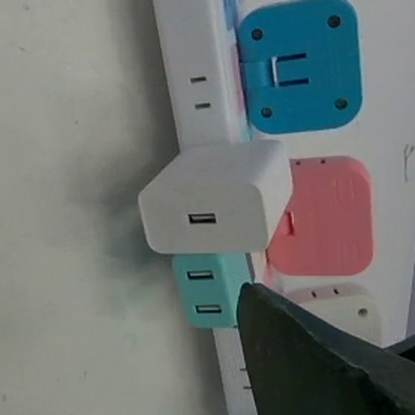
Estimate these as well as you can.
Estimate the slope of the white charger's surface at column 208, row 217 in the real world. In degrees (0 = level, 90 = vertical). 73 deg
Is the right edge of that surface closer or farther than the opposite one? Closer
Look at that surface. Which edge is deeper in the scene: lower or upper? The lower edge
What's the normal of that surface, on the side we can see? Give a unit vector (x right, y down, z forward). (-0.23, 0.43, -0.87)
